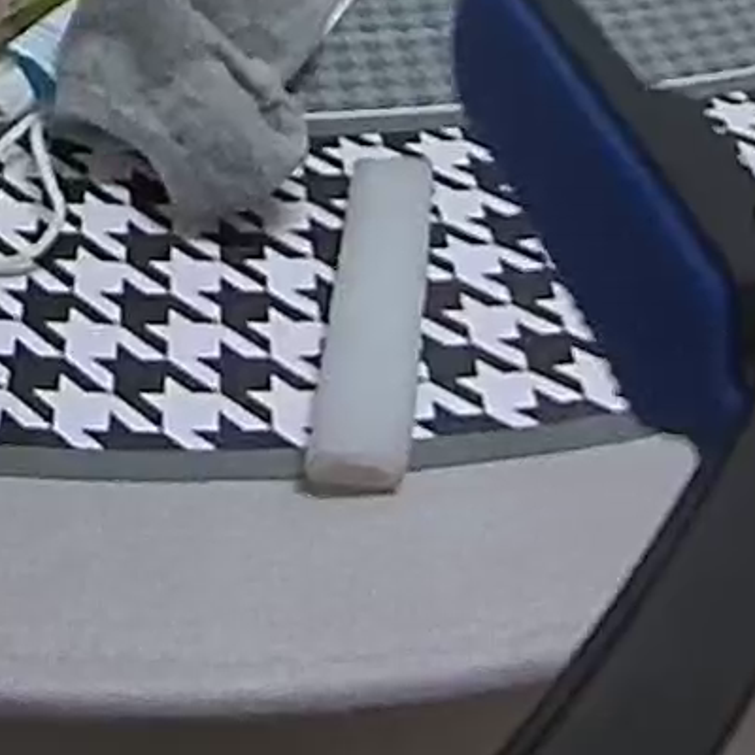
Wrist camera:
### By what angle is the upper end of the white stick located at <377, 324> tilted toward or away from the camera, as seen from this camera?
44 degrees away.

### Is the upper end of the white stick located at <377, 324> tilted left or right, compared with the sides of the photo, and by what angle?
7 degrees right.

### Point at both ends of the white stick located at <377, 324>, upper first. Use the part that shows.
<394, 150> and <352, 496>

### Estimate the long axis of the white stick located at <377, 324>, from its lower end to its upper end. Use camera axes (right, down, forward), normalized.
(0.05, -0.77, 0.64)

